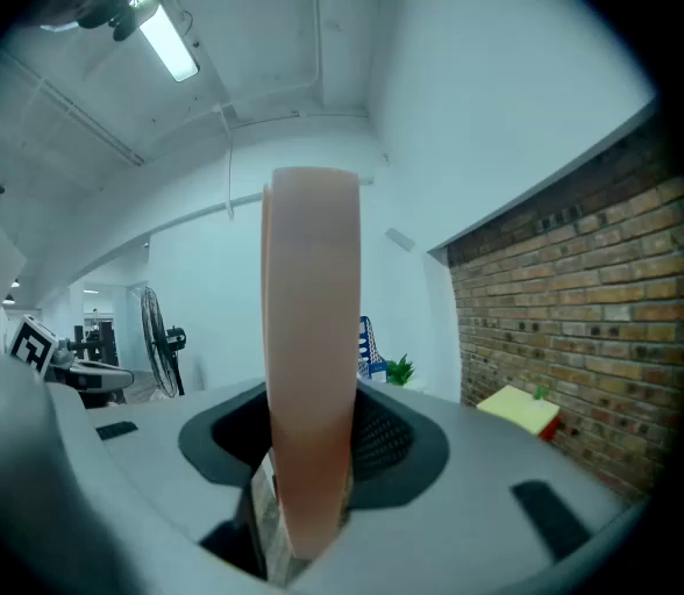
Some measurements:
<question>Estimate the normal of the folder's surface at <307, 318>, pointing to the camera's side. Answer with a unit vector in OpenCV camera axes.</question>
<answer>(0.24, 0.04, -0.97)</answer>
